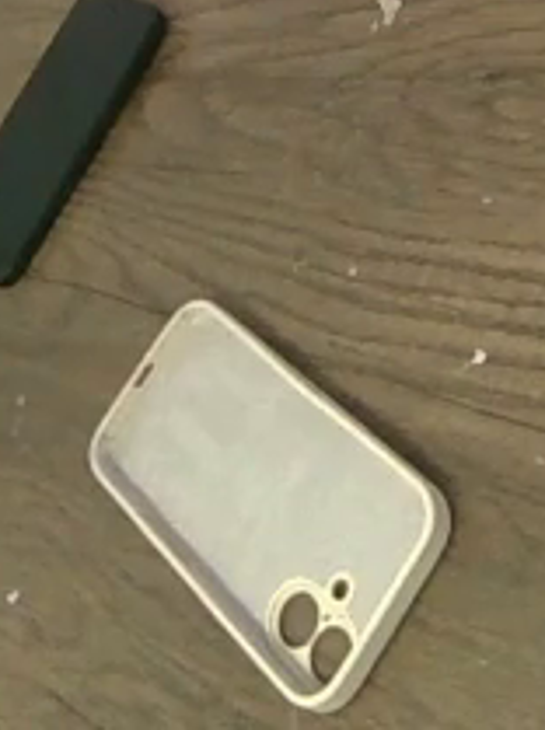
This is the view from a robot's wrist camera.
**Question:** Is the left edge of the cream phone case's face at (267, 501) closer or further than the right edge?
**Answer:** Further

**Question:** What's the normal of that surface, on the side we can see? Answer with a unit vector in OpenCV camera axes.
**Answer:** x=-0.61, y=-0.32, z=-0.72

